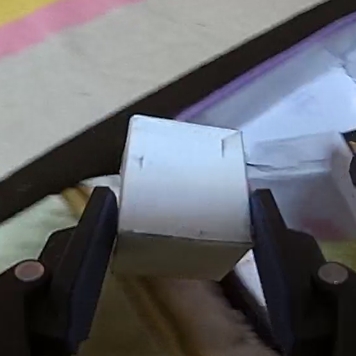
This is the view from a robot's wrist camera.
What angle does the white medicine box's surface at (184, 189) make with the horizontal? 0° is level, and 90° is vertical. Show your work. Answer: Normal (right, down, forward): [0.19, -0.49, -0.85]
Up: [0.26, -0.37, -0.89]
Result: 8 deg
